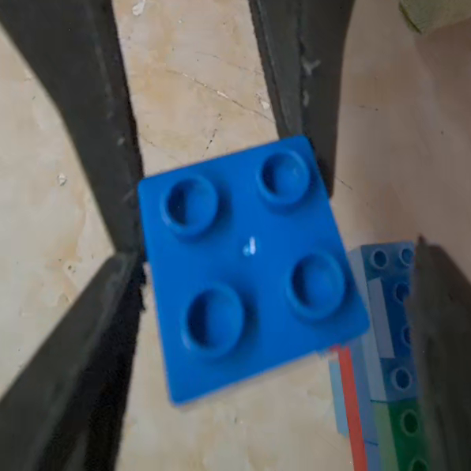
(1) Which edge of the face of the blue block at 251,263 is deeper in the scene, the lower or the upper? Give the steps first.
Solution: Normal (right, down, forward): [0.05, -0.19, -0.98]
Result: Upper.
